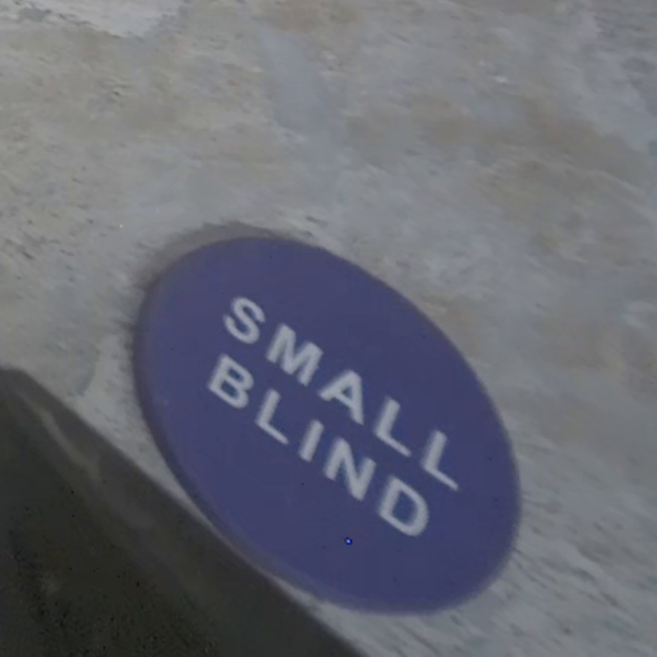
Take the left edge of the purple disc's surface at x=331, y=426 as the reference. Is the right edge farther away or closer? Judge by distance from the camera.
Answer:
farther away
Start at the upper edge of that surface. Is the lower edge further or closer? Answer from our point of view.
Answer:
closer
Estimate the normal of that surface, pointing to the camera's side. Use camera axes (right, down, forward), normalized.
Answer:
[0.46, -0.27, -0.84]
